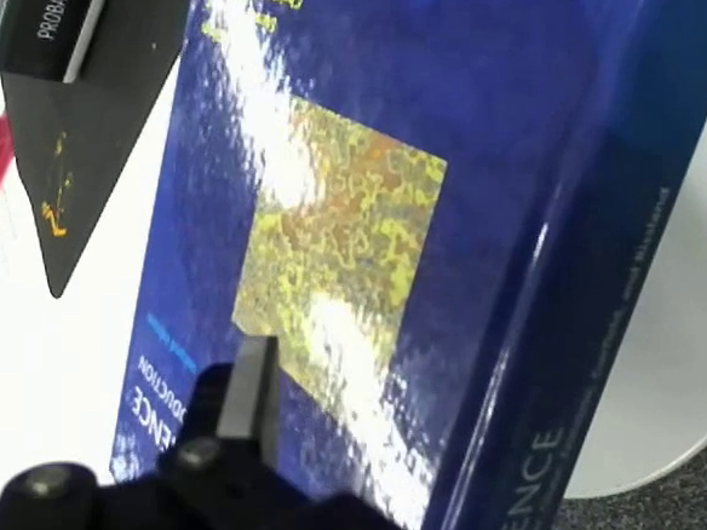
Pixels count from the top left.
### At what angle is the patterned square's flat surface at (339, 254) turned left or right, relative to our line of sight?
Left by 53°.

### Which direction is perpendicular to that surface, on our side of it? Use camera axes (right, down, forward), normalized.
[-0.79, -0.02, -0.62]

